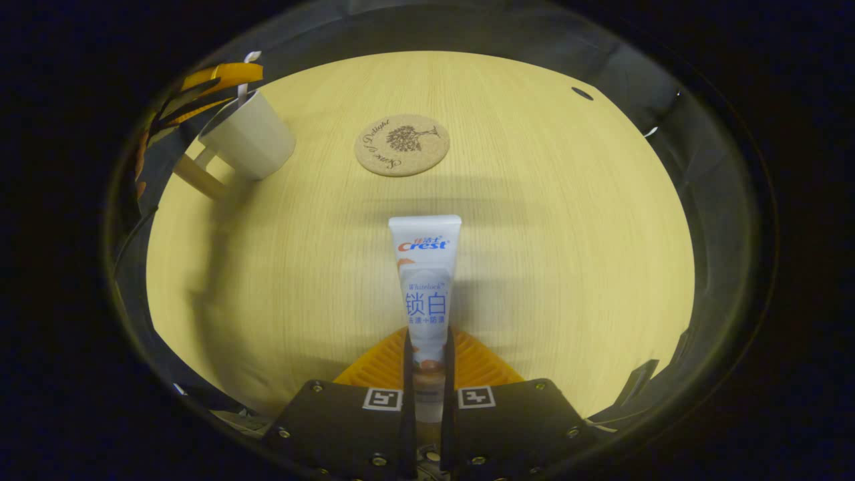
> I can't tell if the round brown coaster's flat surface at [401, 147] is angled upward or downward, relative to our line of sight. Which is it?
Up.
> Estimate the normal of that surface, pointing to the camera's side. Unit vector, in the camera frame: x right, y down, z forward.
(0.02, -0.22, -0.98)
